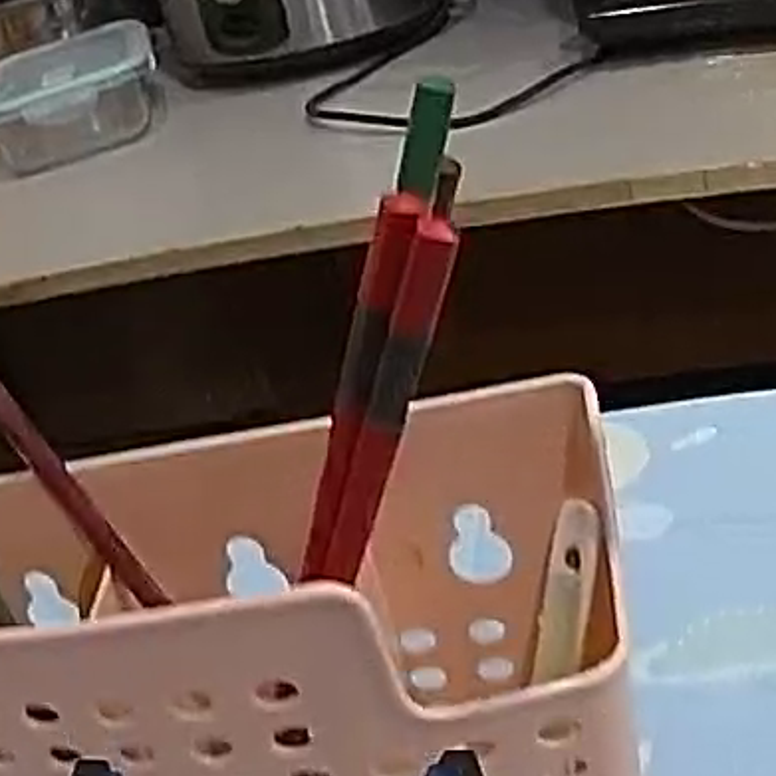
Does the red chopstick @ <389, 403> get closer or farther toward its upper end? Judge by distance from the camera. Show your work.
Ends: upper <441, 222>; lower <335, 584>
Axis, lower to upper (right, down, forward): [0.23, -0.78, -0.58]
Result: closer
